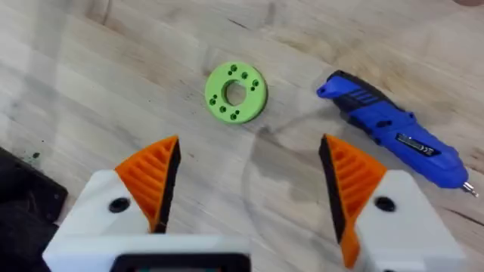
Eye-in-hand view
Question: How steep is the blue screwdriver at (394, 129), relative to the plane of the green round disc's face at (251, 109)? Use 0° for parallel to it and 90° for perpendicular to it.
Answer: 4°

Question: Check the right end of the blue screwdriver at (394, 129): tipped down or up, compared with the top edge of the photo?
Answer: Down

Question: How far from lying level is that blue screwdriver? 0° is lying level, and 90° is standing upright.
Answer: 4°

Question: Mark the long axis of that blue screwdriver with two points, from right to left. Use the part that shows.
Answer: (478, 194) and (327, 77)

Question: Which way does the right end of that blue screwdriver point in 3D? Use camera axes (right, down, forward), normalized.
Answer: [0.73, 0.65, -0.20]

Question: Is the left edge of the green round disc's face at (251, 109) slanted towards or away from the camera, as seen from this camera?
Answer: Away

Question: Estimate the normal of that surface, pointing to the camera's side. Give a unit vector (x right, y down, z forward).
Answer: [-0.23, 0.08, -0.97]

